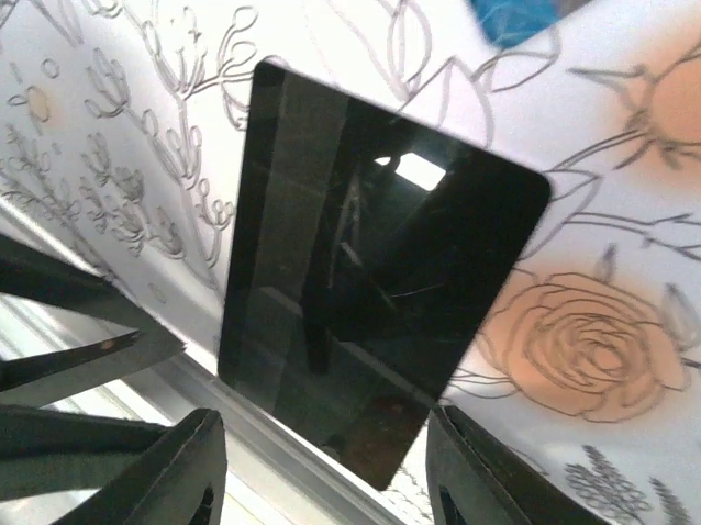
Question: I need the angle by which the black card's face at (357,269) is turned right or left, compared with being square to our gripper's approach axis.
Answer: left by 30°

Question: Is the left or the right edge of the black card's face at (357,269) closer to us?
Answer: the right edge

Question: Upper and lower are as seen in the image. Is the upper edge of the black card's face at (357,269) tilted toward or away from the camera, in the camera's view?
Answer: toward the camera

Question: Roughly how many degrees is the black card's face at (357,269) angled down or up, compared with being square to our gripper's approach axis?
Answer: down by 3°

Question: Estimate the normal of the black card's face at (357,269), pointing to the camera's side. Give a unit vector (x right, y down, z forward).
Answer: [-0.48, 0.40, -0.78]

